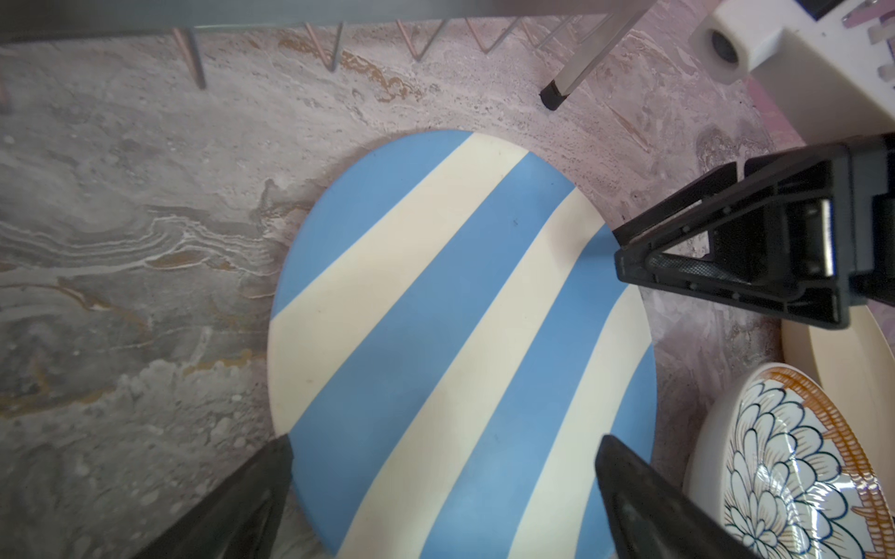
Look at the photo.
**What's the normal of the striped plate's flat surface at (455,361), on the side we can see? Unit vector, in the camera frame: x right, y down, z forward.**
[0.44, -0.23, -0.87]

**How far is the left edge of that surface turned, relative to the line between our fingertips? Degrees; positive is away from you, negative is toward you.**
-25

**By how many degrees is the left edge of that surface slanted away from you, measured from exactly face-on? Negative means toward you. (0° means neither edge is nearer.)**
-28

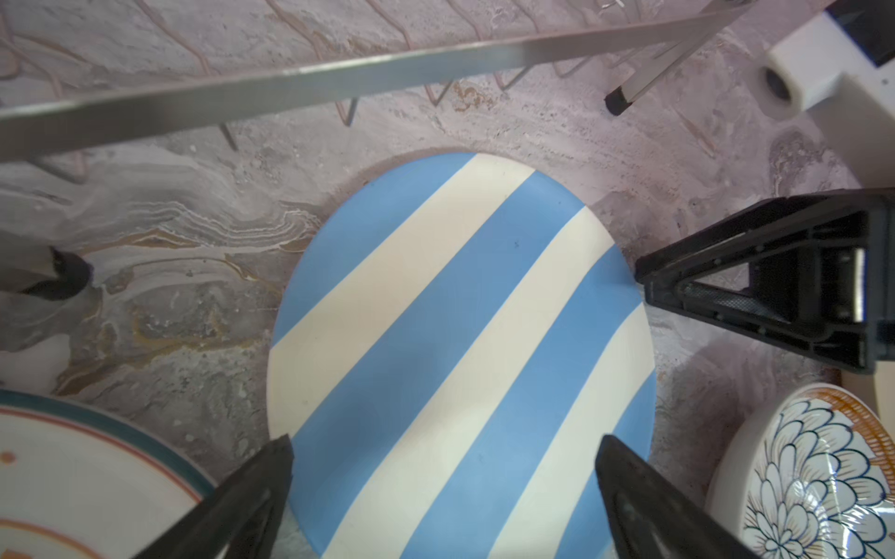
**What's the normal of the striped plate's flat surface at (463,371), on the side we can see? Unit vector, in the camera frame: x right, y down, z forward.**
[0.34, -0.16, -0.93]

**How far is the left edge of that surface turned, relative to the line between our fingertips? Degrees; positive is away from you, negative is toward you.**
-19

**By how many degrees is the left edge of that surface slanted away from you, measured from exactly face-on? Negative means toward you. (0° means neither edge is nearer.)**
-23

